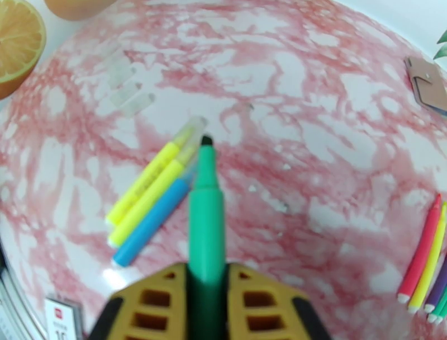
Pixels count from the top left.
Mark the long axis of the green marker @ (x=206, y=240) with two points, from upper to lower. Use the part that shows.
(x=207, y=135) and (x=205, y=339)
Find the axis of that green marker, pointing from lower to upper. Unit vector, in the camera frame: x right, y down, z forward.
x=-0.01, y=-0.92, z=0.38
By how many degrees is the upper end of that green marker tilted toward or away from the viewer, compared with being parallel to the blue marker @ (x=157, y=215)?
4 degrees away from the viewer
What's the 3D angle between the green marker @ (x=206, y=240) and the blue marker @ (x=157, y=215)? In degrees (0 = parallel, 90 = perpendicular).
37 degrees
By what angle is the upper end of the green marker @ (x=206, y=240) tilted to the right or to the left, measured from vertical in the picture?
1 degree to the right
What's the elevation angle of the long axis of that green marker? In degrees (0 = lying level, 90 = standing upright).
0 degrees
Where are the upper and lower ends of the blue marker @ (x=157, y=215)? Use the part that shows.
(x=199, y=164) and (x=117, y=265)
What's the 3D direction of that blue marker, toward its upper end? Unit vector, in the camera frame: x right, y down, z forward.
x=0.59, y=-0.75, z=0.30
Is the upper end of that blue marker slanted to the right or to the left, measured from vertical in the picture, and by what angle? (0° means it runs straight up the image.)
39 degrees to the right
